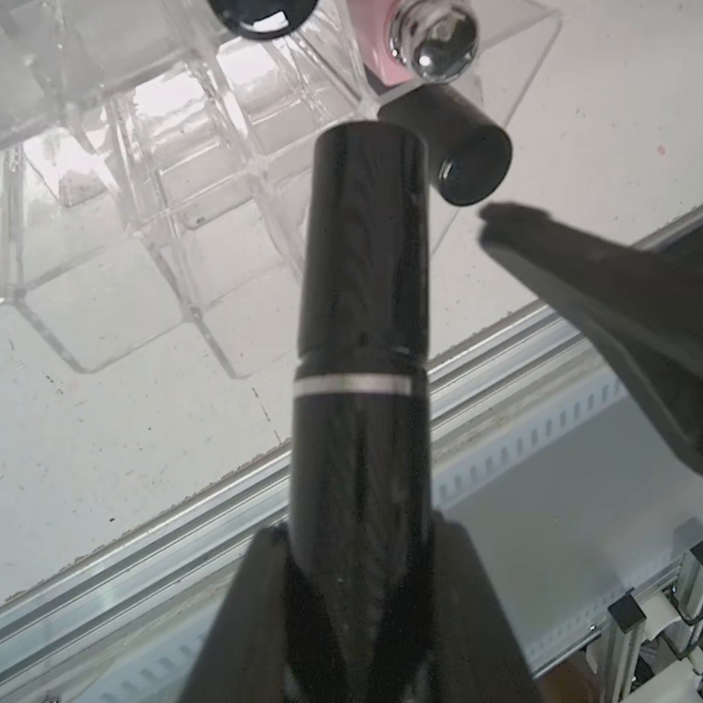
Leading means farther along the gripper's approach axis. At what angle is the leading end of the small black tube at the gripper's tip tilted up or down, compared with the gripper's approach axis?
39 deg up

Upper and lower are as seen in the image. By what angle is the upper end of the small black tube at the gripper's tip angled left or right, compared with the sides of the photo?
2 deg right

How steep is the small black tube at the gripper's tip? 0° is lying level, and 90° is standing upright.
49 deg

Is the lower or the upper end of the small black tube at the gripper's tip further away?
upper

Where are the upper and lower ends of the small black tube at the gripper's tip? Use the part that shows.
x=371, y=122 and x=354, y=701

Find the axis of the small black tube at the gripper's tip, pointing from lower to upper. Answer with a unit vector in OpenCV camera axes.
[0.05, -0.98, 0.17]

